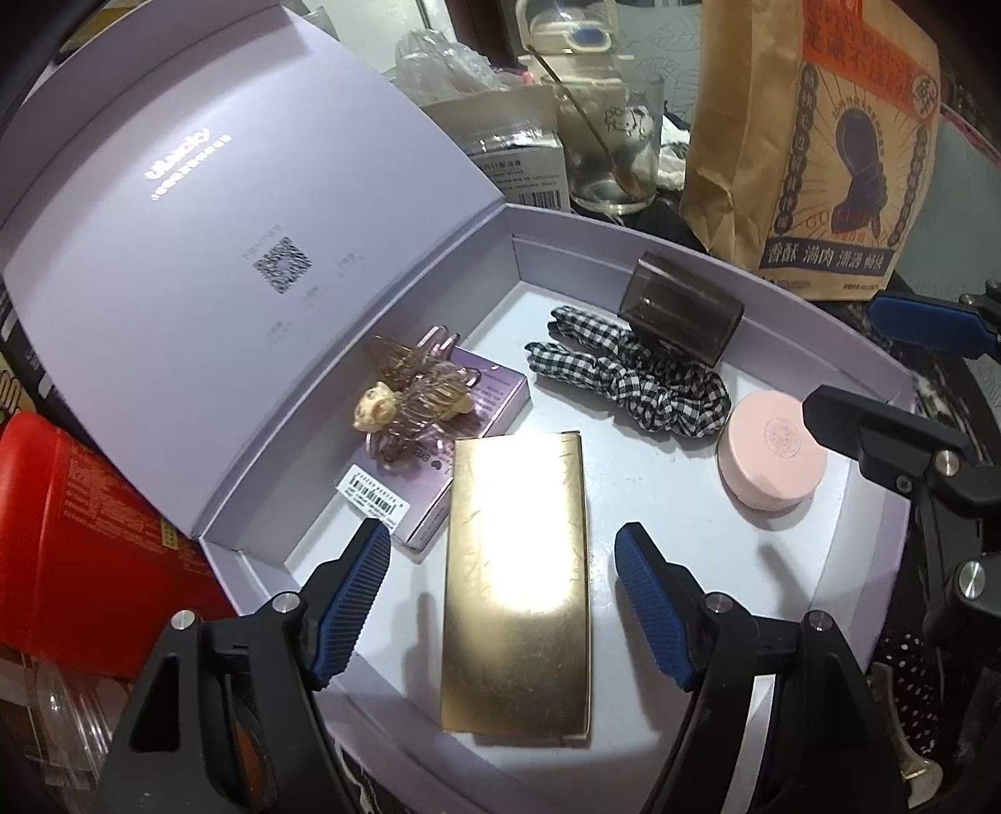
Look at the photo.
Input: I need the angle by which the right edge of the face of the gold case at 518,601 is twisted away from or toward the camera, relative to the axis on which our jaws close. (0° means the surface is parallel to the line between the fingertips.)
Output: Toward the camera by 10 degrees.
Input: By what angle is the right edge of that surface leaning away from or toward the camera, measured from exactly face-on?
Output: Toward the camera by 6 degrees.
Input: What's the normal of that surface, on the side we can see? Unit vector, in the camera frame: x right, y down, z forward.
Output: x=-0.16, y=-0.51, z=-0.85
